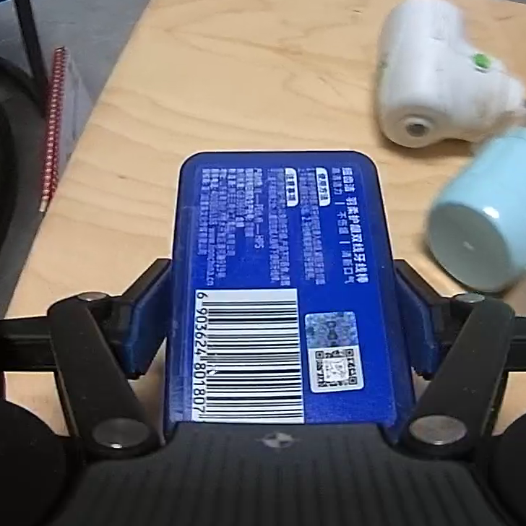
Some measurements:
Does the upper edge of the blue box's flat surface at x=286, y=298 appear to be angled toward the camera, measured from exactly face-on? No
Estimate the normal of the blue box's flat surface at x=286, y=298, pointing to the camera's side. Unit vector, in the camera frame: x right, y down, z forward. [-0.01, -0.44, -0.90]
